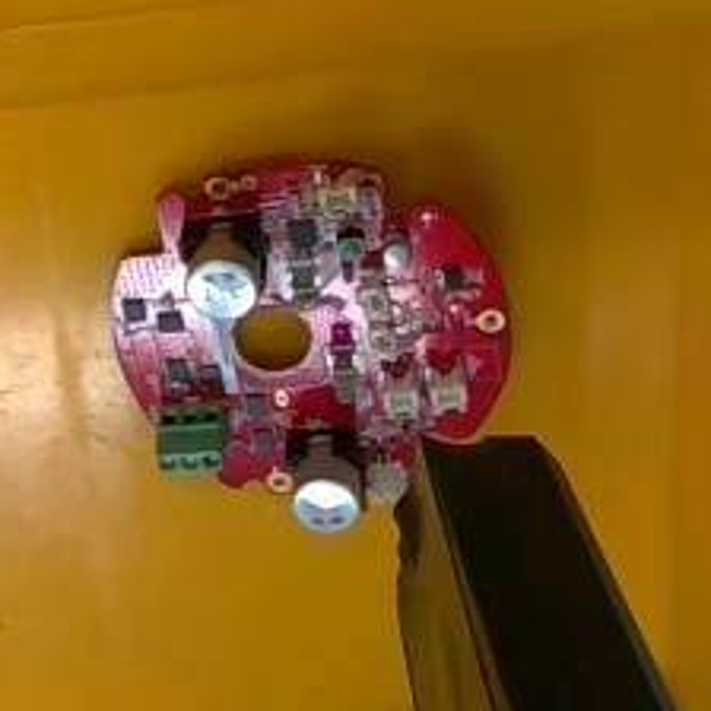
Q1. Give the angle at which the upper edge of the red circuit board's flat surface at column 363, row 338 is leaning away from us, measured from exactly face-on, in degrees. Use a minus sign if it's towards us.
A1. -38

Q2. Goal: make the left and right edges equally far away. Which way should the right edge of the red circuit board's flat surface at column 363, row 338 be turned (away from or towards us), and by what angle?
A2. Turn it towards us by 2 degrees.

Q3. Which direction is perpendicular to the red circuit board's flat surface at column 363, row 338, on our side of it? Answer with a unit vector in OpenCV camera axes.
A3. (0.02, 0.63, -0.78)

